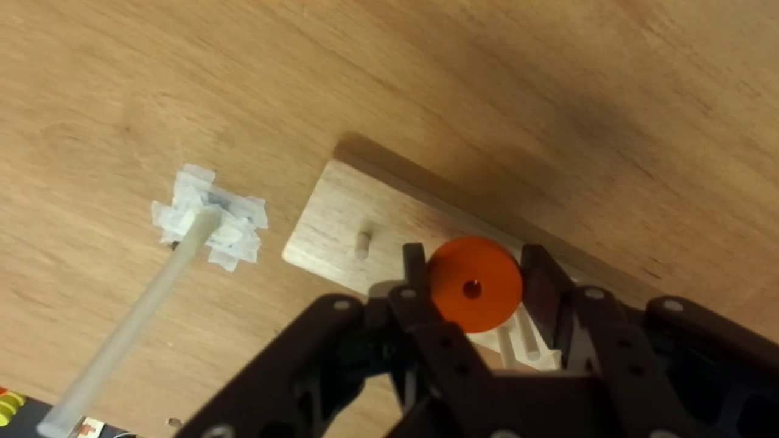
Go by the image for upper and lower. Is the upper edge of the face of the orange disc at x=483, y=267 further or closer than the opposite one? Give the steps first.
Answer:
Normal (right, down, forward): (-0.01, 0.12, -0.99)
Result: Closer
